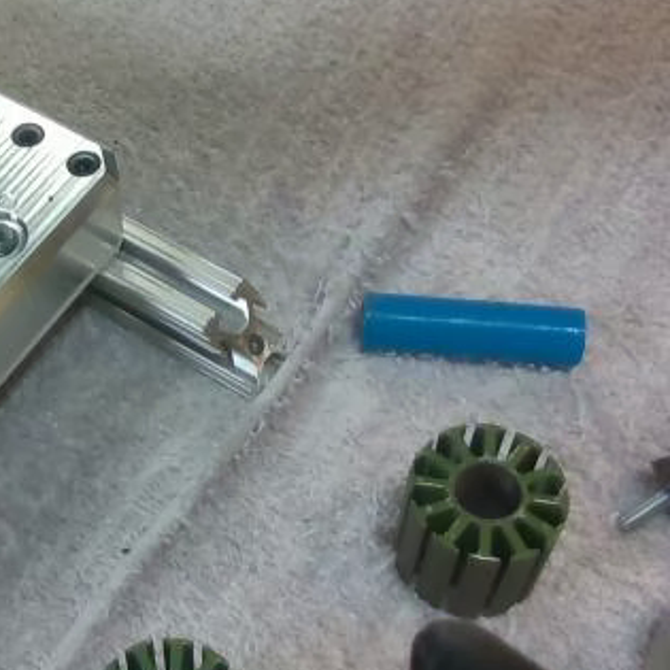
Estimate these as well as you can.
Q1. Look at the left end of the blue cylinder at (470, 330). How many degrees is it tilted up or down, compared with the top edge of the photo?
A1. Up by 6°

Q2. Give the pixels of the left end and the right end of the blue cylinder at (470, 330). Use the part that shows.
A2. (362, 319) and (585, 342)

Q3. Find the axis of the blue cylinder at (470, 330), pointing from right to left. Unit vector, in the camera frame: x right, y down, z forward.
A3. (-0.99, -0.11, 0.00)

